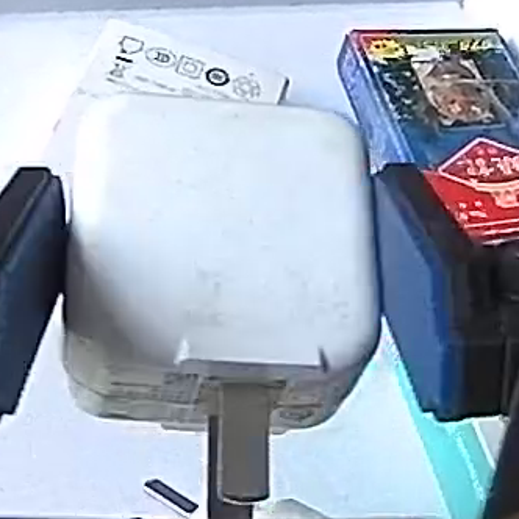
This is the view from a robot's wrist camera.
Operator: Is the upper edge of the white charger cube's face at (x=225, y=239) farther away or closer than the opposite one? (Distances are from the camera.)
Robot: farther away
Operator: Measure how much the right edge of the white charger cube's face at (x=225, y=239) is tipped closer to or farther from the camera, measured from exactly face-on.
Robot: 5° farther from the camera
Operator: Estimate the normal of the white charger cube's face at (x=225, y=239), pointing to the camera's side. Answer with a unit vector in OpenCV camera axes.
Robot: (0.10, -0.54, -0.84)
